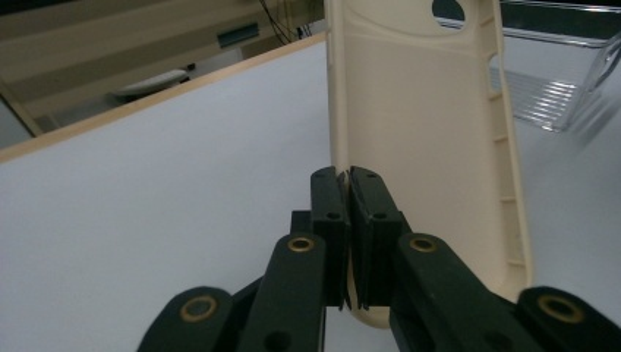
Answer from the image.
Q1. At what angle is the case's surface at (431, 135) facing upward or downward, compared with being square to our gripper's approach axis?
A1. Upward by 31°

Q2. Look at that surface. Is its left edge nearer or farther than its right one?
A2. Nearer

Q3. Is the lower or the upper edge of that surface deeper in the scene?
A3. The upper edge

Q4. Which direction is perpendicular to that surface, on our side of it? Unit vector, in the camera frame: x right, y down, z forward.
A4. (0.20, -0.23, -0.95)

